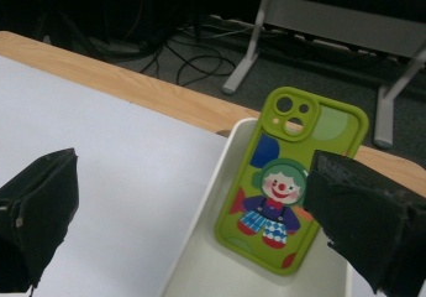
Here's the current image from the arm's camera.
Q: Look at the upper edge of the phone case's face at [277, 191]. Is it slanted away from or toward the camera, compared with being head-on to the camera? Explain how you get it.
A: Normal (right, down, forward): (-0.23, 0.07, -0.97)
Result: toward the camera
